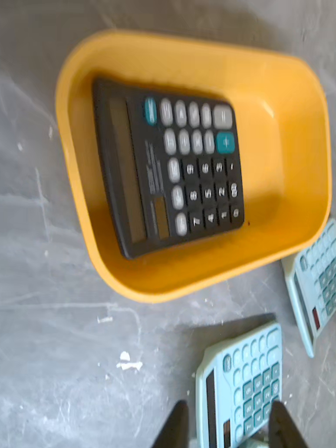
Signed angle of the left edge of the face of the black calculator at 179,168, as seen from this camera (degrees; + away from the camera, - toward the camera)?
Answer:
-35
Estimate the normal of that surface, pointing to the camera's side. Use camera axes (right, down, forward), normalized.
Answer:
[0.54, 0.01, -0.84]
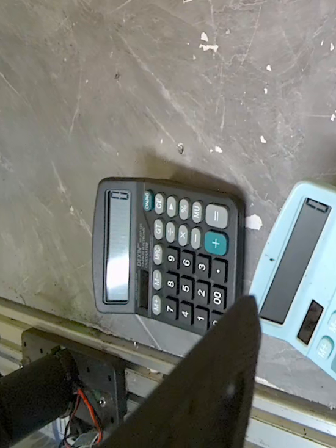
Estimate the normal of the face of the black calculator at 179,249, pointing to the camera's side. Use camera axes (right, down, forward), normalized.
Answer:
[-0.71, 0.26, -0.65]
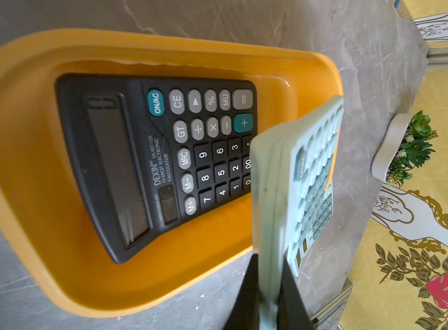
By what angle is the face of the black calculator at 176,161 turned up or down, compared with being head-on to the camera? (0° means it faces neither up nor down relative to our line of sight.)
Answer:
Down by 17 degrees
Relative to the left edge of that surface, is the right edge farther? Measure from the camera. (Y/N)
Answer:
Y
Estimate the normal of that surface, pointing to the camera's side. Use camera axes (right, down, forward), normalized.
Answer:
[0.54, 0.29, -0.79]
